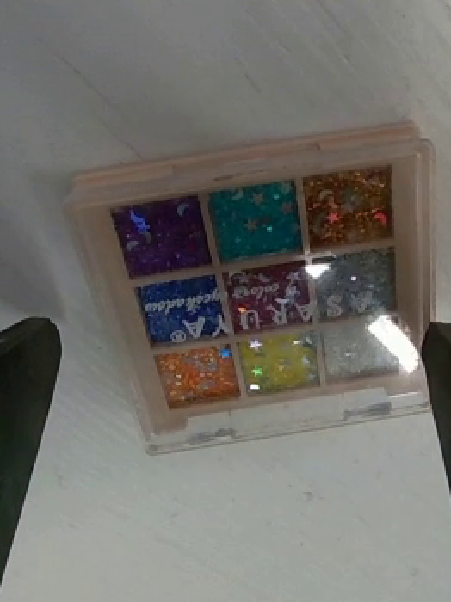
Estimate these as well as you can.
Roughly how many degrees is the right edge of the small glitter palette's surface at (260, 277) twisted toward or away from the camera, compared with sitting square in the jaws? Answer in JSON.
{"direction": "away", "degrees": 5}

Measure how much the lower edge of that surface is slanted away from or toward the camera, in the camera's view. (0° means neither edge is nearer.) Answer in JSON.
{"direction": "away", "degrees": 35}

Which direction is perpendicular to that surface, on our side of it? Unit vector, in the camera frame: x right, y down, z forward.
(0.03, 0.60, -0.80)

